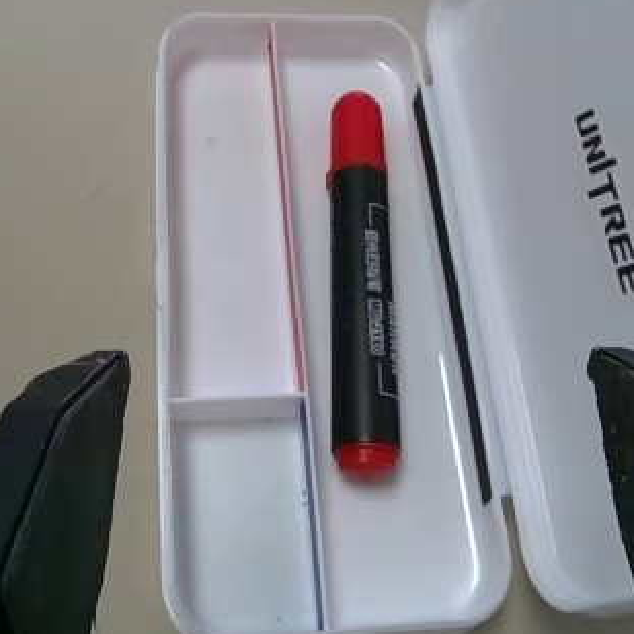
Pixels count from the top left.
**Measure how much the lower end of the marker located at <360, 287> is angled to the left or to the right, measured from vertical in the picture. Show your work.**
Ends: lower <366, 477>; upper <354, 93>
Result: 2 deg to the right

